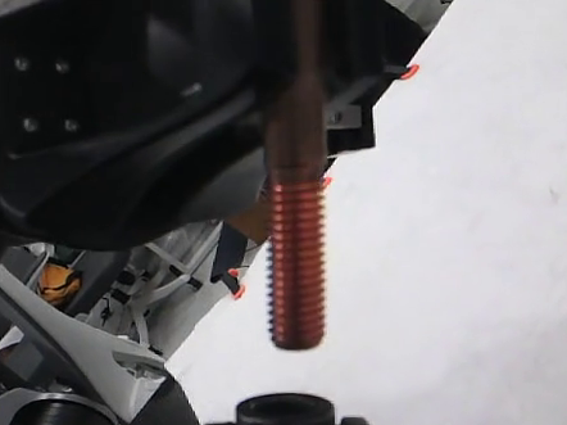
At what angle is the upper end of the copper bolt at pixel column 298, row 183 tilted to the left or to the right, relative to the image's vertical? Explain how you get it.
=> Ends: upper column 306, row 0; lower column 291, row 349
Result: 2° right.
